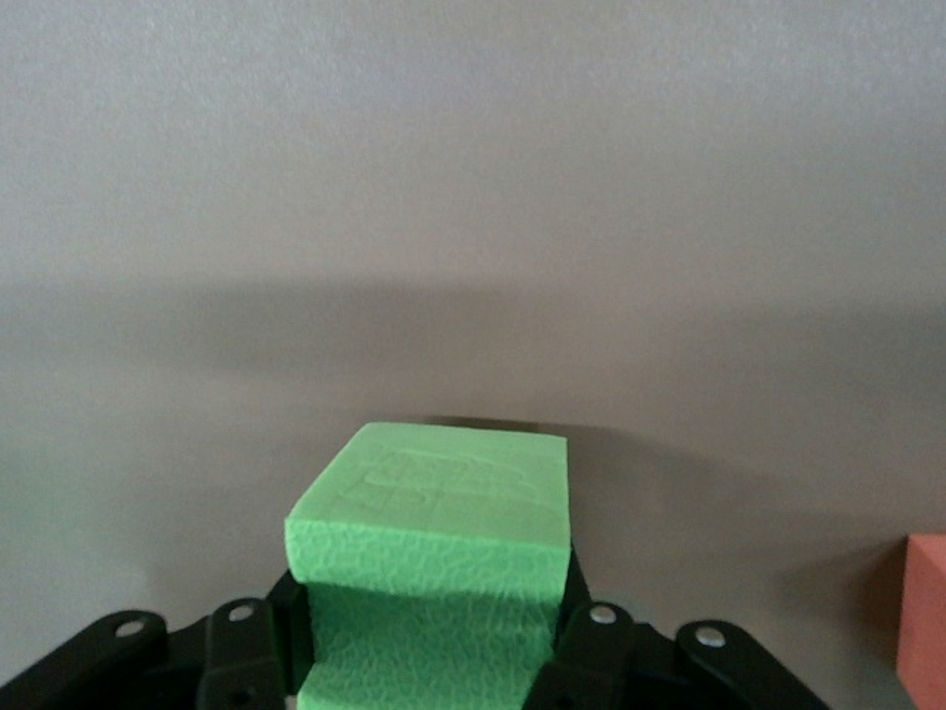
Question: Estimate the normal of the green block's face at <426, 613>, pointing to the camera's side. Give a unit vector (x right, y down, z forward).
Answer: (-0.10, 0.26, -0.96)

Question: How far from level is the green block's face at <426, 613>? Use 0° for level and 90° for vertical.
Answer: 4 degrees

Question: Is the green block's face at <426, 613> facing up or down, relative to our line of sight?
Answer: down

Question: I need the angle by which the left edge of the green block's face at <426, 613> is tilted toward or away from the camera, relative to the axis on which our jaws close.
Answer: 5 degrees away

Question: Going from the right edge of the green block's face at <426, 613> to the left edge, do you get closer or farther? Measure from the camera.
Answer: farther

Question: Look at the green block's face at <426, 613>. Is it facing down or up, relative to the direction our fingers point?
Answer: down

